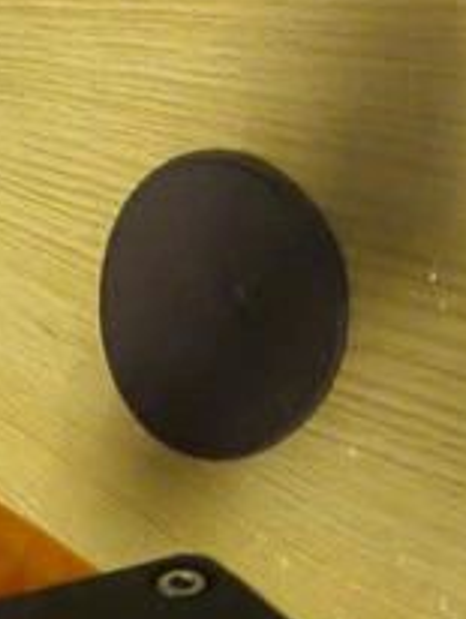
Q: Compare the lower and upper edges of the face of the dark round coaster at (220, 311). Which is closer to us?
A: the upper edge
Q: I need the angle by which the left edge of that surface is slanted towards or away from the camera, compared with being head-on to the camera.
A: away from the camera by 44°
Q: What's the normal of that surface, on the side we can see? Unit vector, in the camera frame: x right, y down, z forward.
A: x=-0.68, y=0.14, z=-0.72
